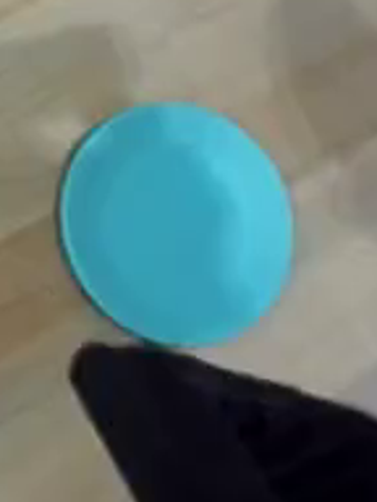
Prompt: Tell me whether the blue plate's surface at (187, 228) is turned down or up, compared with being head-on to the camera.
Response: up

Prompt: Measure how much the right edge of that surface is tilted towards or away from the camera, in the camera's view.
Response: 35 deg away

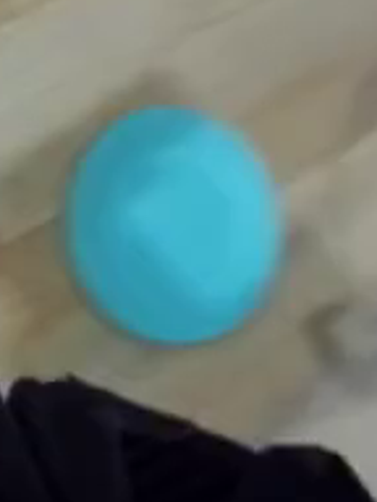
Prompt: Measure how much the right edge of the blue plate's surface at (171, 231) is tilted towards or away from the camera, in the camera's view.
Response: 36 deg away

